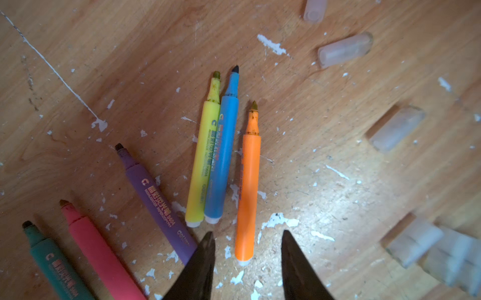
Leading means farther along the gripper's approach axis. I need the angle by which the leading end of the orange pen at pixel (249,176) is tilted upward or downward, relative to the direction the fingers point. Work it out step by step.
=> Ends: upper (254,101); lower (244,262)
Axis, lower to upper (right, down, forward): [0.07, -1.00, 0.02]
Fingers: [0.01, -0.48, 0.88]
Result: 61° up
